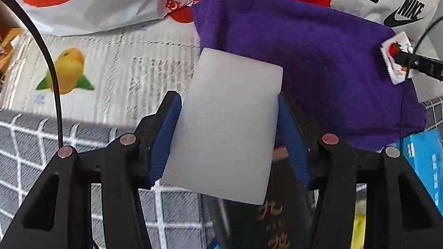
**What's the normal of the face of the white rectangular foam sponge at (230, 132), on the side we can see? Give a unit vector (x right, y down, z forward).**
[0.10, -0.18, -0.98]

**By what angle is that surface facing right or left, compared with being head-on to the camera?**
Right by 8 degrees.

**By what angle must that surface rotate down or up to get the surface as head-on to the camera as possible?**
Turn it down by 8 degrees.

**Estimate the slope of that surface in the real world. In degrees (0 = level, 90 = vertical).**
6 degrees.

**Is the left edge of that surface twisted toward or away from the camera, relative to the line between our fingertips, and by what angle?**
Toward the camera by 6 degrees.

